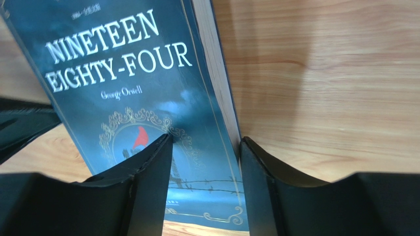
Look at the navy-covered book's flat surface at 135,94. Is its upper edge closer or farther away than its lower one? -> Closer.
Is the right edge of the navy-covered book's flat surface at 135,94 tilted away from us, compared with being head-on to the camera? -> No.
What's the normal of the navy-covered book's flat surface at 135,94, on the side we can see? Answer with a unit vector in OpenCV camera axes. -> (-0.26, 0.43, -0.86)
